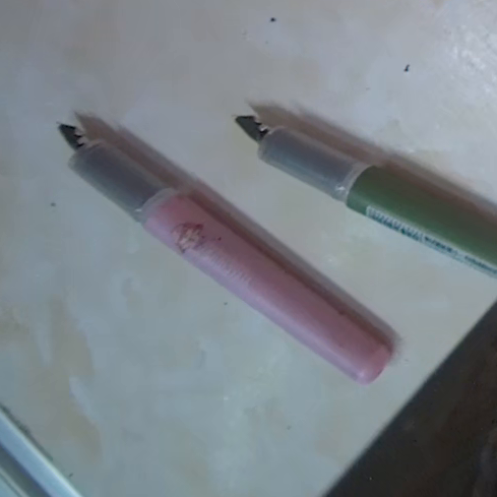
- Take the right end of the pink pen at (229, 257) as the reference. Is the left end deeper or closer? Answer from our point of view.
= Deeper.
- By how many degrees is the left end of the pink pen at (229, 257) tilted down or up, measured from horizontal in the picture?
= 36 degrees up.
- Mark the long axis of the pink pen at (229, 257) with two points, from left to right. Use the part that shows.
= (55, 129) and (383, 369)
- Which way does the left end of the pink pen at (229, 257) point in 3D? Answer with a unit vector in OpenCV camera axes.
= [-0.71, -0.59, 0.38]
